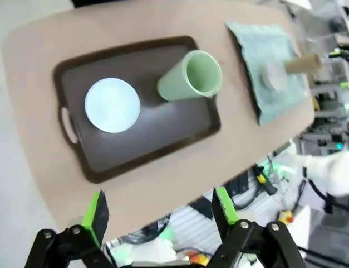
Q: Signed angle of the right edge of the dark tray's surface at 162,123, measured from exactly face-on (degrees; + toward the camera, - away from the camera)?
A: -22
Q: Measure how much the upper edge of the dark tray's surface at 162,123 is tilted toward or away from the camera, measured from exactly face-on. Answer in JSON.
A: {"direction": "away", "degrees": 3}
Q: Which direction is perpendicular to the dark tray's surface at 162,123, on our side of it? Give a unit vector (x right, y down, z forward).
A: [0.43, 0.00, -0.90]
